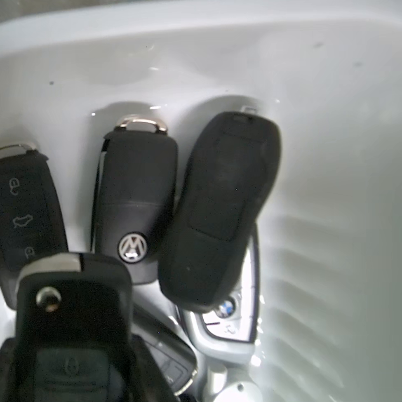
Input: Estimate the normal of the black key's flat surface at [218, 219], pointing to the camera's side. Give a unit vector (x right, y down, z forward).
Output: [0.25, 0.02, -0.97]
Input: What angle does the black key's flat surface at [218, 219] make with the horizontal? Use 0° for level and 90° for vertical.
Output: 18°
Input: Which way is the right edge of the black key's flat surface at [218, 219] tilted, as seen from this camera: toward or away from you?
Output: away from me
